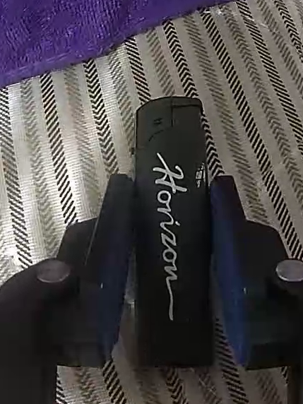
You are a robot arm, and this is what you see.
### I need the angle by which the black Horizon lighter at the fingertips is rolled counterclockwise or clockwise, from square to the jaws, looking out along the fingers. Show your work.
Ends: upper x=163, y=96; lower x=182, y=367
Axis, lower to upper (right, down, forward): [-0.05, -0.98, 0.19]
Fingers: [0.03, -0.53, 0.85]
Result: Counterclockwise by 5°

